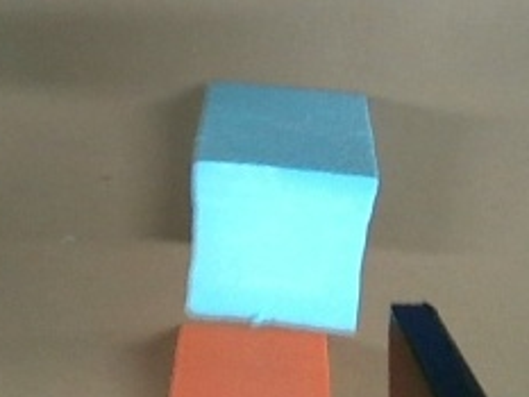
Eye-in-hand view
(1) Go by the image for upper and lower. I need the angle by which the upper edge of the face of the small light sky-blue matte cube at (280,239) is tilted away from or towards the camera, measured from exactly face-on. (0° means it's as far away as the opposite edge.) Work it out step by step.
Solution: Normal (right, down, forward): [-0.04, 0.48, -0.88]
Result: 31 deg towards
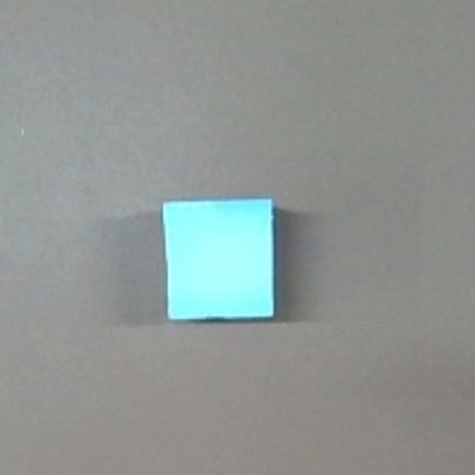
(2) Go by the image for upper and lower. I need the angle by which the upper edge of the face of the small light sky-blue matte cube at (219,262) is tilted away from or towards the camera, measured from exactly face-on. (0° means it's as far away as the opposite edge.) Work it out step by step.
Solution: Normal (right, down, forward): [0.02, 0.04, -1.00]
Result: 4 deg towards
